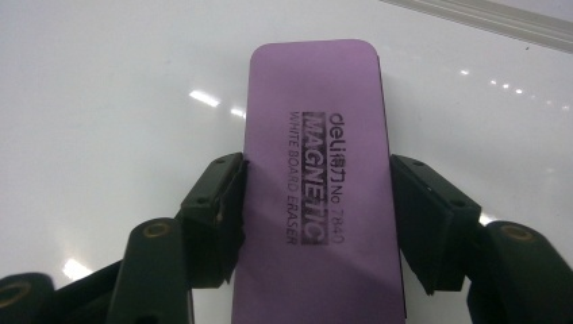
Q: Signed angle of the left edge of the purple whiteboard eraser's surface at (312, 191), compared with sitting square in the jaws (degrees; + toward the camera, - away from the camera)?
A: -6
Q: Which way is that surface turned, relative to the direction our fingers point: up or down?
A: Up
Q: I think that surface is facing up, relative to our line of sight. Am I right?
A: Yes
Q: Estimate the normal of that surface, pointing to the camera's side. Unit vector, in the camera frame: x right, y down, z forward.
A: x=-0.09, y=-0.28, z=-0.95
